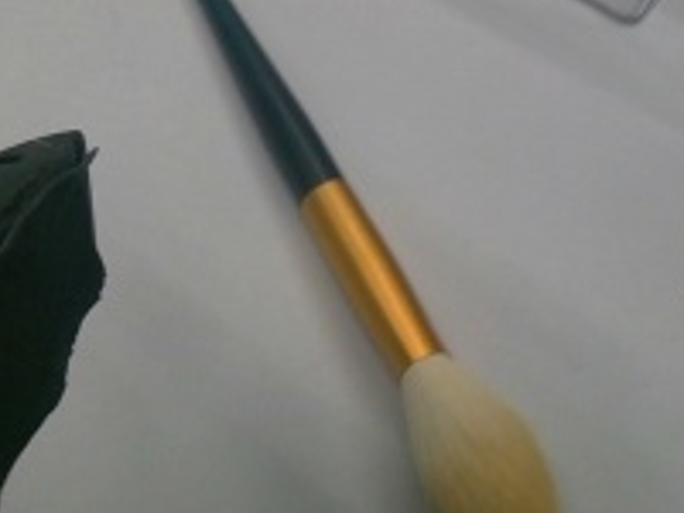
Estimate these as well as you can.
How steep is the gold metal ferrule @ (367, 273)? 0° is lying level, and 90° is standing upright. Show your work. Ends: upper (317, 187); lower (421, 363)
Axis, lower to upper (right, down, forward): [-0.46, -0.79, 0.40]
Up: [0.19, -0.53, -0.83]
Result: 0 degrees
